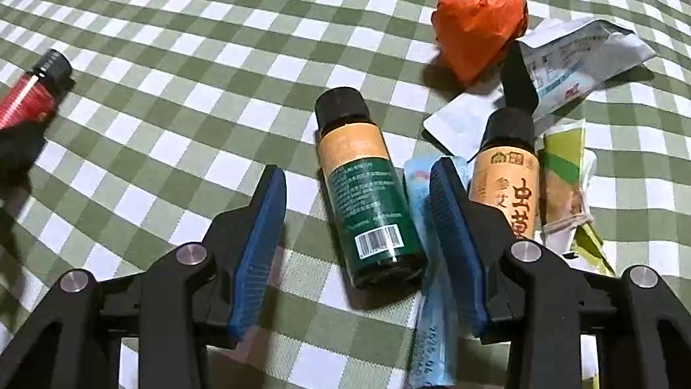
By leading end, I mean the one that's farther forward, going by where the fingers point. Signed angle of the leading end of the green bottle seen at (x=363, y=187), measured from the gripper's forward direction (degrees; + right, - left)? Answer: -14
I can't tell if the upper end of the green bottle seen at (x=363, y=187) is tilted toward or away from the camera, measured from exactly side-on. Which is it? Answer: Away from the camera.
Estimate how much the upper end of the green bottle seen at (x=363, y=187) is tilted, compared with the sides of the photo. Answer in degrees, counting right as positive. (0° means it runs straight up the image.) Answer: -15
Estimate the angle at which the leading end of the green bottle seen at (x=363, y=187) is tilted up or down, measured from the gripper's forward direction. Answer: 30 degrees up.
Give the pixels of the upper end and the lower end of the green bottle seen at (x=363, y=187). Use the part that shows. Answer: (x=337, y=87) and (x=389, y=287)
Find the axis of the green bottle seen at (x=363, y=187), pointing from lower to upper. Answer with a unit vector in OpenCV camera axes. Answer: (-0.19, -0.86, 0.46)
